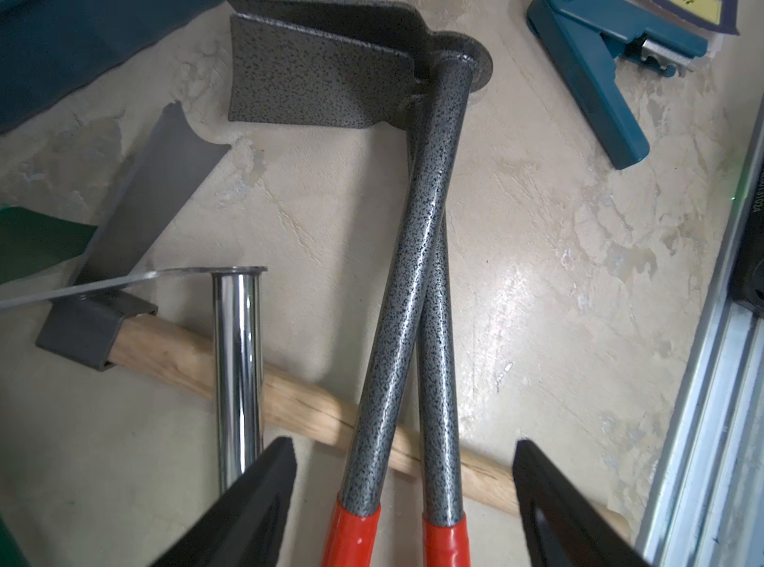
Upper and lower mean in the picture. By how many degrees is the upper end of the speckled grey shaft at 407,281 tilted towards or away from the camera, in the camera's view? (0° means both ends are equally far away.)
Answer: away by 2°
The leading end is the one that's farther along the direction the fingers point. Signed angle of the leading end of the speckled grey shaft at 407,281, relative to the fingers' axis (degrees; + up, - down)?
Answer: 61
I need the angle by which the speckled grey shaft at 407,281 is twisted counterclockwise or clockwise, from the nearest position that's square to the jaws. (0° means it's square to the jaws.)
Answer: clockwise by 14°
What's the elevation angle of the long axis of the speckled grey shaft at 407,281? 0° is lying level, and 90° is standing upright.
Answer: 4°
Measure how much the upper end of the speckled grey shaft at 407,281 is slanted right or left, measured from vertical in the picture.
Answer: right by 11°
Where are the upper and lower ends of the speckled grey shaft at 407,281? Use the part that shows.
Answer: 452,53 and 359,515
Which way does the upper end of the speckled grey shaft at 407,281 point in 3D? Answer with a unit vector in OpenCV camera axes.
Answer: (0.21, -0.98, 0.00)
